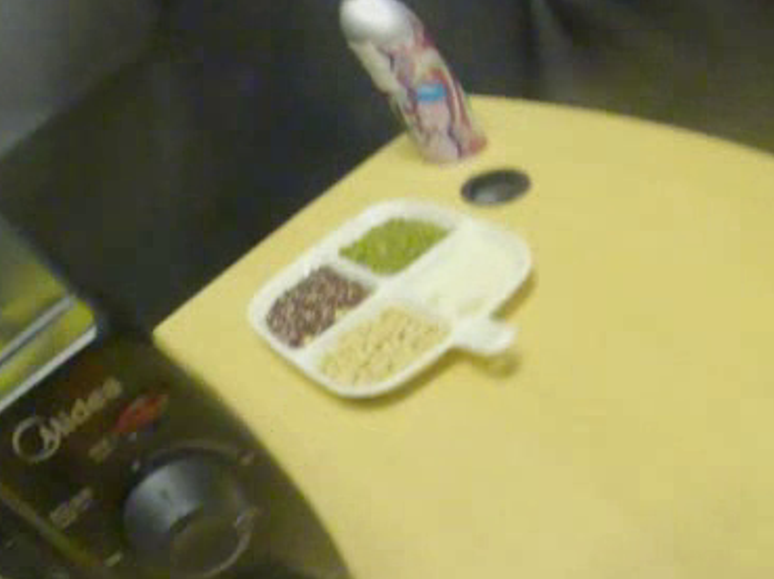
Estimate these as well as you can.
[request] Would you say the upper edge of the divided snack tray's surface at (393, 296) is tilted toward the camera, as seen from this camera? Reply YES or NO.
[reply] NO
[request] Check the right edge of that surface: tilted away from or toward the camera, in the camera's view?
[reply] toward
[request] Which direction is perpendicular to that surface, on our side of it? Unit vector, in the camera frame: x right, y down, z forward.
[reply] (-0.35, -0.73, -0.59)
